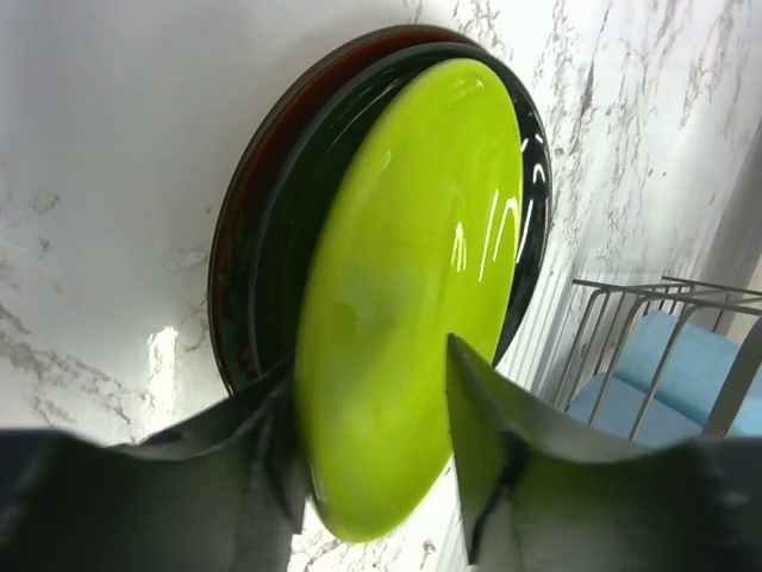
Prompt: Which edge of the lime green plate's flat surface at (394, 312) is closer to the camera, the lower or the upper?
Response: upper

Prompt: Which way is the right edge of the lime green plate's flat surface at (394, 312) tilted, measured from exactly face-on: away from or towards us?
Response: away

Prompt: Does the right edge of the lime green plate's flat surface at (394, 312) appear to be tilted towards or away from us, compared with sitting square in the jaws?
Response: away

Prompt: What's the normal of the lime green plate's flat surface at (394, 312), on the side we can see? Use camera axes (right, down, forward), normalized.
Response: x=0.79, y=0.20, z=-0.58

